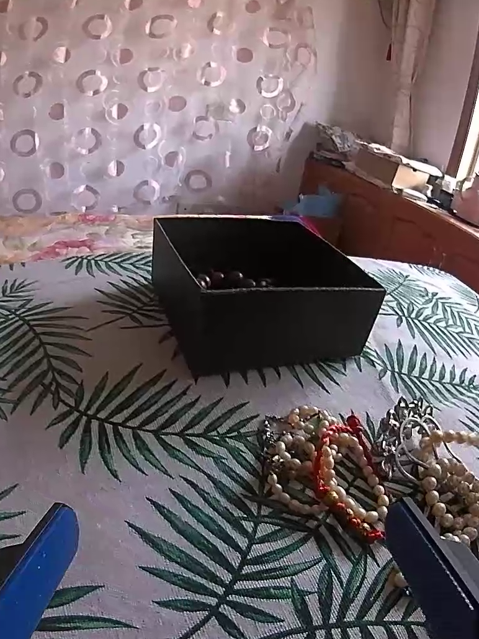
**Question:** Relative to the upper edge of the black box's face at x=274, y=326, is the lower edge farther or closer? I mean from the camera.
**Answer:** Farther.

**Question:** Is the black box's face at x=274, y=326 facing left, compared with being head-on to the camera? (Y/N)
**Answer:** N

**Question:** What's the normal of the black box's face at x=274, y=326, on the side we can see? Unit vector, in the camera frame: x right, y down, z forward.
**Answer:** x=0.36, y=0.54, z=-0.76

